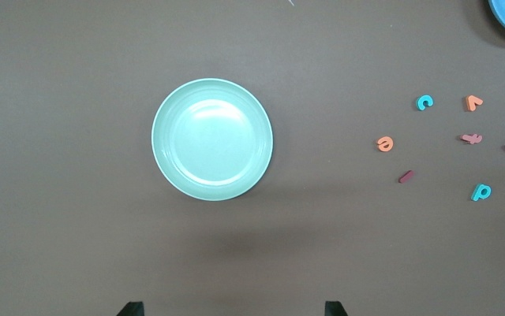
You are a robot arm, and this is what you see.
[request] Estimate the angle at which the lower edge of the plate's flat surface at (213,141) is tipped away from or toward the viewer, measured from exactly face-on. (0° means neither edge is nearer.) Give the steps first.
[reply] Normal (right, down, forward): x=0.00, y=0.07, z=-1.00
Result: 1° away from the viewer
